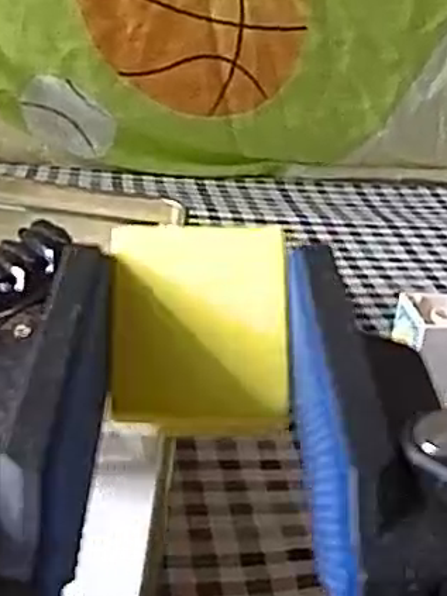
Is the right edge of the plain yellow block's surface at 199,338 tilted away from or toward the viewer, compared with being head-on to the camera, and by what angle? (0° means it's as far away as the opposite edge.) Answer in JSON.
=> {"direction": "toward", "degrees": 4}
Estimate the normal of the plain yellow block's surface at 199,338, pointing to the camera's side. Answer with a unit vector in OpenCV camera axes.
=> [-0.04, -0.02, -1.00]
